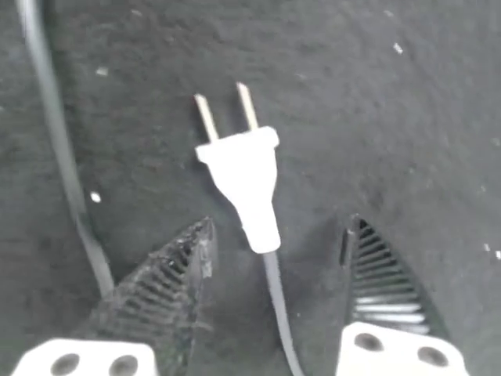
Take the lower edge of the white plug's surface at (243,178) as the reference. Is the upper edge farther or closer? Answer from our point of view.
Closer.

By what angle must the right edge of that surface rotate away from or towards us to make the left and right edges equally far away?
Turn it 1° away from us.

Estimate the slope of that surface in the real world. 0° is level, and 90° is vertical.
6°.

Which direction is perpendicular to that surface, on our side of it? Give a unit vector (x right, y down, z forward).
(0.01, 0.35, -0.94)

